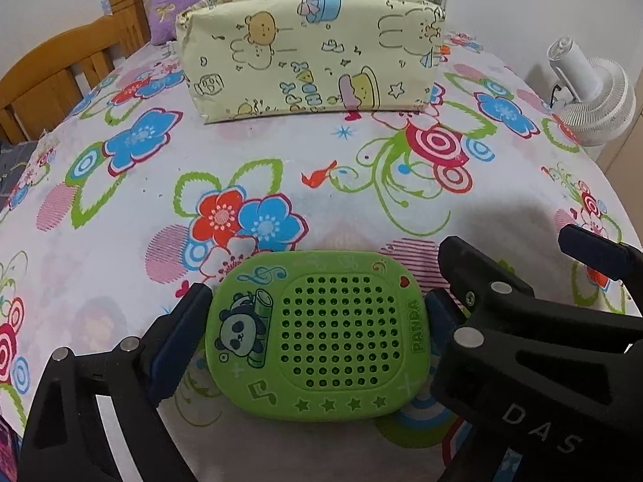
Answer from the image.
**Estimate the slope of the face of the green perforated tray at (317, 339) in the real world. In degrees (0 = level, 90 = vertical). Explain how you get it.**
Normal (right, down, forward): (0.02, -0.53, -0.85)
Up: (0.00, -0.52, -0.85)
Result: 1 deg

